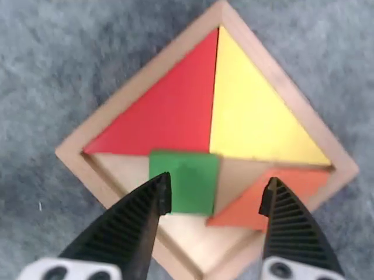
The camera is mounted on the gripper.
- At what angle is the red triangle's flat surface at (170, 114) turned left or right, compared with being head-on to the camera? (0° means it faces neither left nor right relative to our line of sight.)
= 4° left
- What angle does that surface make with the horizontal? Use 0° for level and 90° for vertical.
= 1°
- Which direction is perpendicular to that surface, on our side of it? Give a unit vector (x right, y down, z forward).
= [0.00, 0.08, -1.00]
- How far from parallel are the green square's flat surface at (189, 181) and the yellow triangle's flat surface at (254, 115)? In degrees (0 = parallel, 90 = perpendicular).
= 2°
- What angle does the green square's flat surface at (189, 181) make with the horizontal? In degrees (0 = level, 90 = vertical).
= 3°
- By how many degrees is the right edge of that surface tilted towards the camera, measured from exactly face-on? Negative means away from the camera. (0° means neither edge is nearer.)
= 1
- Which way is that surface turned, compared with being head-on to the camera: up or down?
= Down
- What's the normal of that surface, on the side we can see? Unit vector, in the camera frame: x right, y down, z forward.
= [-0.03, 0.13, -0.99]
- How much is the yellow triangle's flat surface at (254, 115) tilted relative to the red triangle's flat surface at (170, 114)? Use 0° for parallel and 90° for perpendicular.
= 1°
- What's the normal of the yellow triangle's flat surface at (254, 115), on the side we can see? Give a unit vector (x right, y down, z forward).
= [-0.01, 0.09, -1.00]
